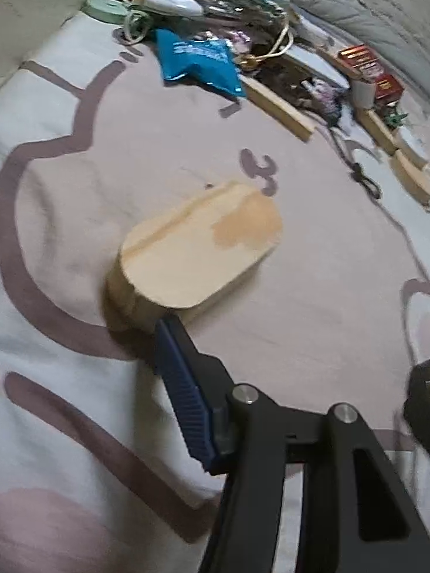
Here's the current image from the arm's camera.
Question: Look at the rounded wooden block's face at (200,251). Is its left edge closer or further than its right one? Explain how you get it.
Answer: Normal (right, down, forward): x=0.46, y=-0.44, z=-0.77
Result: closer

